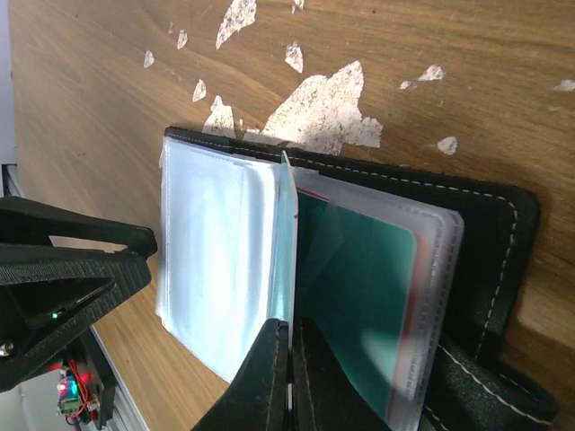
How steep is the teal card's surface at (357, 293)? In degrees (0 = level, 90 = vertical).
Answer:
5°
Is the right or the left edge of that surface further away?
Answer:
the left edge
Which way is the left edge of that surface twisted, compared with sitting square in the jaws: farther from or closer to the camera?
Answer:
farther from the camera
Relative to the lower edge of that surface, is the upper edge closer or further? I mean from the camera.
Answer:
closer
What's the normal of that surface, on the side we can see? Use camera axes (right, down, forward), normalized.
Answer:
(-0.74, 0.08, -0.66)
